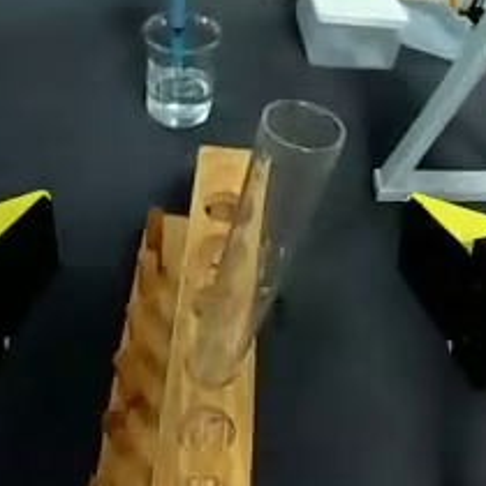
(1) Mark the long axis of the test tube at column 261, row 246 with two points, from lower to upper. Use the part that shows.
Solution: column 204, row 386 and column 311, row 103
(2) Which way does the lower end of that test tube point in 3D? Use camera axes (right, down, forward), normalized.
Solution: x=-0.20, y=0.63, z=0.75
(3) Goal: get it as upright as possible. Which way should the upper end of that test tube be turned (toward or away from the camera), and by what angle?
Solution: turn it 6 deg toward the camera
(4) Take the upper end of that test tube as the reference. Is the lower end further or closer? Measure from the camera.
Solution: further
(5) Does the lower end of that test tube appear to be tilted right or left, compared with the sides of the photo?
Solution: left
